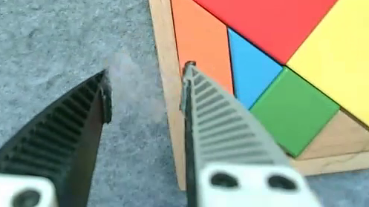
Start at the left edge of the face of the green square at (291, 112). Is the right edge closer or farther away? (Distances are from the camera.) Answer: farther away
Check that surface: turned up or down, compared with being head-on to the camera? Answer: down
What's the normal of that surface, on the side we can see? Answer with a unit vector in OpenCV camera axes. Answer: (0.11, 0.37, -0.92)
